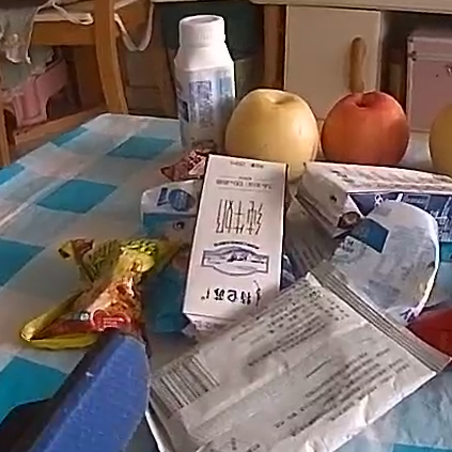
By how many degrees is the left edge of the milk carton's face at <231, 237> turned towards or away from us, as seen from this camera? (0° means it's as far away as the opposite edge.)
Away by 1°

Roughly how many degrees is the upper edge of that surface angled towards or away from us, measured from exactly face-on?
Away by 43°

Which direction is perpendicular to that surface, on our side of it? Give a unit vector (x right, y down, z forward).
[-0.02, -0.69, -0.72]

